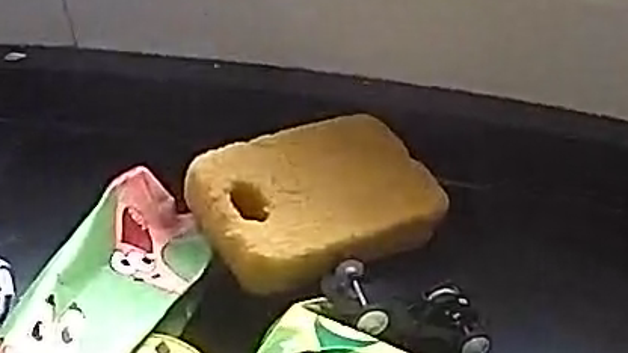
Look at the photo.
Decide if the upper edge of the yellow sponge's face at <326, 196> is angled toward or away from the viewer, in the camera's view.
away

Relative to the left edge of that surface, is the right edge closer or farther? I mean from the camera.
farther

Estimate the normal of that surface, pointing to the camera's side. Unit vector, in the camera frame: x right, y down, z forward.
(0.30, -0.70, -0.65)

